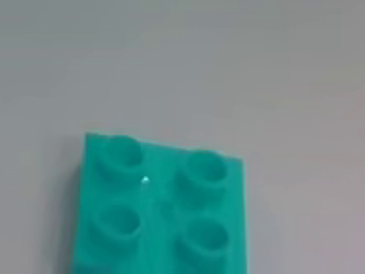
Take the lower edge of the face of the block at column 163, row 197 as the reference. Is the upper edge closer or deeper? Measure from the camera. Deeper
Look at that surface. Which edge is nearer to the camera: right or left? The left edge
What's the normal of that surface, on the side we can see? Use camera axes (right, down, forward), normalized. x=0.14, y=-0.63, z=-0.76
